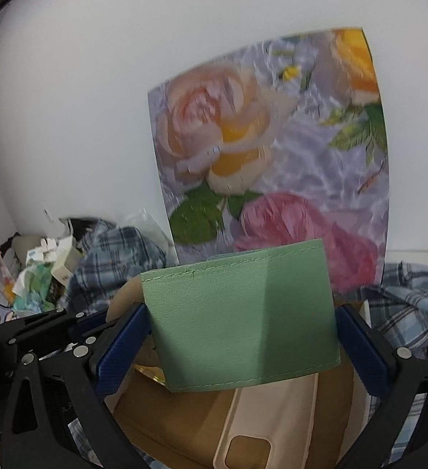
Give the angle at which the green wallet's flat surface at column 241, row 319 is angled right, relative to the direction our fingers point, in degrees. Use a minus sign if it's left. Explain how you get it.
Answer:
Normal (right, down, forward): (-0.16, -0.14, -0.98)
Fingers: (0.11, -0.23, 0.97)
Result: -3
